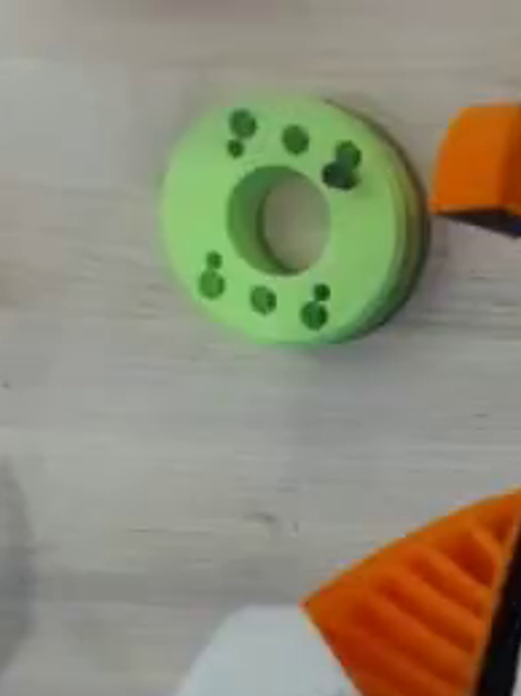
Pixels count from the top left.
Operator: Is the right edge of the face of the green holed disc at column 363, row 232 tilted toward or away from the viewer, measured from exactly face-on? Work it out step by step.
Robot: Normal (right, down, forward): x=-0.49, y=0.05, z=-0.87
Result: Toward.
